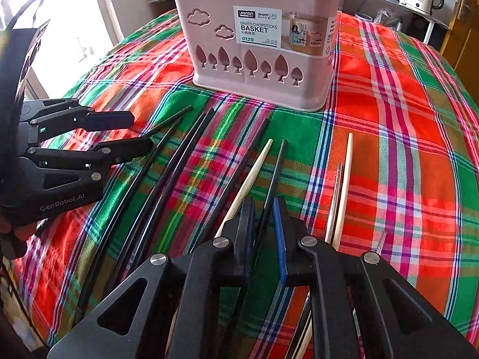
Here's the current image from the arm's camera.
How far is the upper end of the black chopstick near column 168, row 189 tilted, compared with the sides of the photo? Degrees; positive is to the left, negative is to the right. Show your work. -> Ends: upper column 213, row 109; lower column 132, row 272
Result: -26
